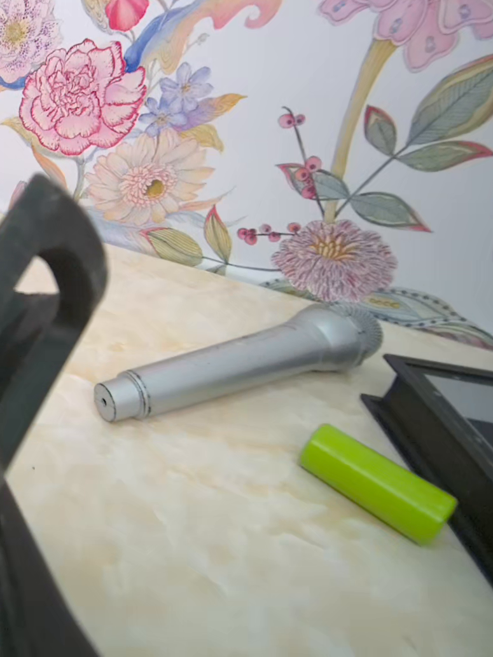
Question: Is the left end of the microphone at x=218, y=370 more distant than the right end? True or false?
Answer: false

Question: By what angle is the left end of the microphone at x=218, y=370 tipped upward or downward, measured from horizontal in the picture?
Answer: downward by 17 degrees

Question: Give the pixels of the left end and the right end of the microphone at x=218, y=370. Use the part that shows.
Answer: x=96, y=407 and x=378, y=322

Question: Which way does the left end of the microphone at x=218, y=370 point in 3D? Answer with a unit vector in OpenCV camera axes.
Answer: x=-0.67, y=0.25, z=-0.70

